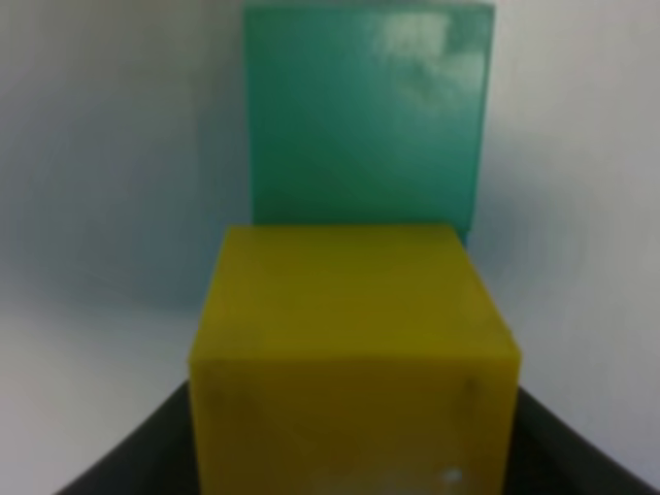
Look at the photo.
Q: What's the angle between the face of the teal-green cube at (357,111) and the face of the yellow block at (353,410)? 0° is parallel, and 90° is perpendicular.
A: 1 deg.
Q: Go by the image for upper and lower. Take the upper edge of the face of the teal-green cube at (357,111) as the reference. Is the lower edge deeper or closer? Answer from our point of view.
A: Deeper.
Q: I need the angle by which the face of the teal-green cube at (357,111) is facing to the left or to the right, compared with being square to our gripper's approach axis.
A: Right by 1 deg.
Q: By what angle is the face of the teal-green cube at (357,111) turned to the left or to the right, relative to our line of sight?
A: Right by 3 deg.
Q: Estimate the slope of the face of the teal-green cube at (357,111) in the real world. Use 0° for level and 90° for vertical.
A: 2 deg.
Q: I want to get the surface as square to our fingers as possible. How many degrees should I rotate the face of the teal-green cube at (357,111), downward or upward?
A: Turn it up by 1 deg.
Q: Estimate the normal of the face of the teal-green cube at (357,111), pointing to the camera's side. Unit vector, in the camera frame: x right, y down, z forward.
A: (0.01, 0.40, -0.92)
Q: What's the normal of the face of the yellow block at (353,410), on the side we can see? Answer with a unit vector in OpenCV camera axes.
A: (0.01, 0.39, -0.92)
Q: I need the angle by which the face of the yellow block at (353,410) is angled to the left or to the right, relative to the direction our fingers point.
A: 0 deg.
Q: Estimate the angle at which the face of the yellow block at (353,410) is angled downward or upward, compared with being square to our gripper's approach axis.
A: 0 deg.
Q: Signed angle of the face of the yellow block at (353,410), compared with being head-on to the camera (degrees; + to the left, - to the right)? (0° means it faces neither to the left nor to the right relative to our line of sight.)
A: -3
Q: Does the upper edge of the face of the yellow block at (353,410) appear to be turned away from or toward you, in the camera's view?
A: Toward.
